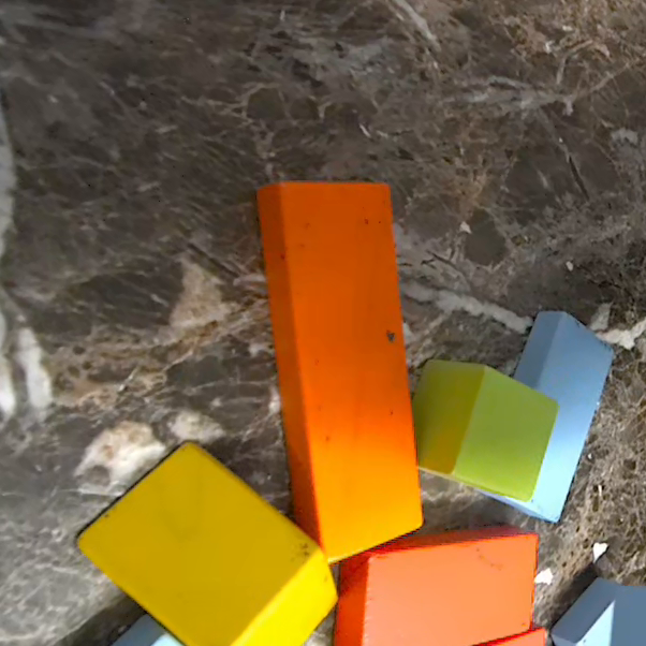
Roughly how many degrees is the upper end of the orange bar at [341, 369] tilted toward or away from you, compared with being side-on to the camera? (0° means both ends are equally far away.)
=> 7° toward.
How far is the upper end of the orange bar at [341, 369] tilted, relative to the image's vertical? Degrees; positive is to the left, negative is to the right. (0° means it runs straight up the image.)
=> 7
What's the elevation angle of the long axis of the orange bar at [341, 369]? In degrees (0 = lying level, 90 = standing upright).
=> 0°.
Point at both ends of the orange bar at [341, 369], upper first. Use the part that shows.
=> [318, 182] and [364, 554]
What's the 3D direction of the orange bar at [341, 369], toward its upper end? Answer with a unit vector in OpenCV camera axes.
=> (-0.12, -0.99, -0.06)
